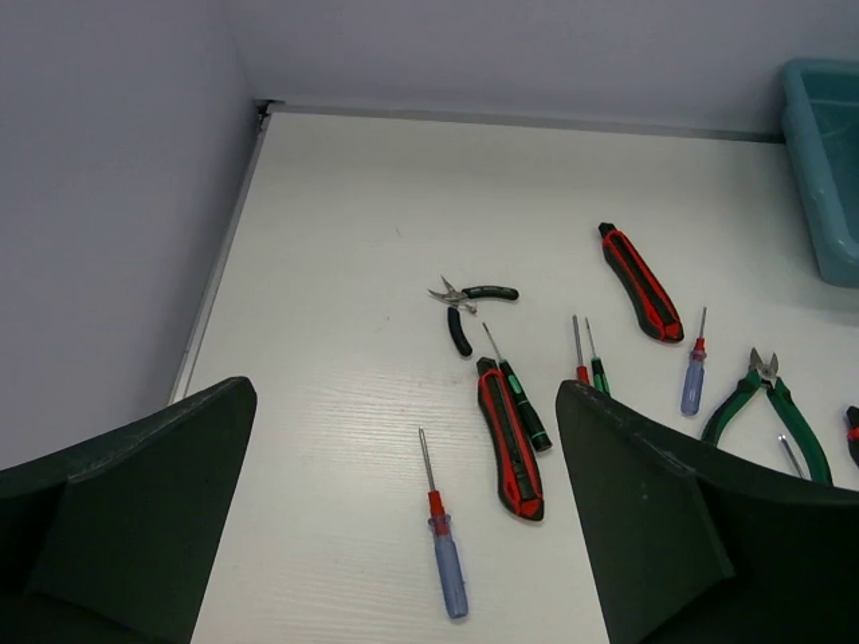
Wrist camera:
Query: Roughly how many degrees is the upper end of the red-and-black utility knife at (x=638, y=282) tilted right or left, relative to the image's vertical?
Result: Left by 30 deg
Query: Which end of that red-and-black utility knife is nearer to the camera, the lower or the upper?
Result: Lower
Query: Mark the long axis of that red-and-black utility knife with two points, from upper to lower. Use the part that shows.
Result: (x=603, y=222) and (x=674, y=344)
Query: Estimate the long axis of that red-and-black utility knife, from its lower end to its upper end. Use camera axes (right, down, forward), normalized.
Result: [-0.30, -0.84, 0.44]
